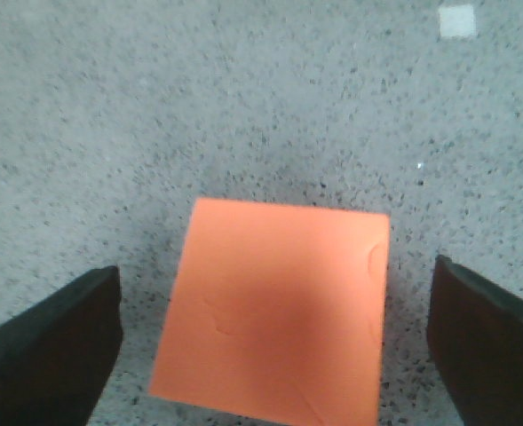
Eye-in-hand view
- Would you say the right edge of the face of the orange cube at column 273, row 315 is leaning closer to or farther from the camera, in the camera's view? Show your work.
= Normal (right, down, forward): (-0.21, -0.32, -0.93)
Result: Closer
